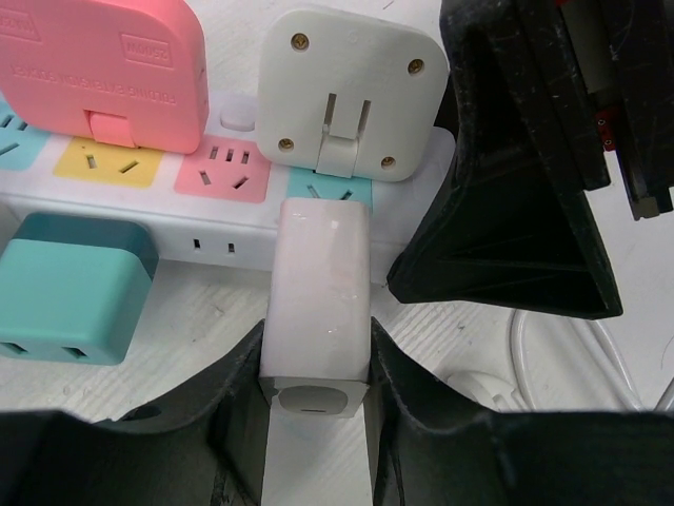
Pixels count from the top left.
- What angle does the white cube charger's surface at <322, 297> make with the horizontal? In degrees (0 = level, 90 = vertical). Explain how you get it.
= Normal (right, down, forward): (0.04, -0.46, -0.88)
Up: (0.16, -0.20, -0.97)
Result: 17 degrees
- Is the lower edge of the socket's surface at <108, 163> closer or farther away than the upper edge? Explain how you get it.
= Normal (right, down, forward): (0.20, -0.42, -0.88)
Result: Closer
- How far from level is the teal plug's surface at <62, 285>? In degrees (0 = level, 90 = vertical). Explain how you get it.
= Normal (right, down, forward): (0.18, -0.50, -0.85)
Up: (0.16, -0.20, -0.97)
Result: 19 degrees
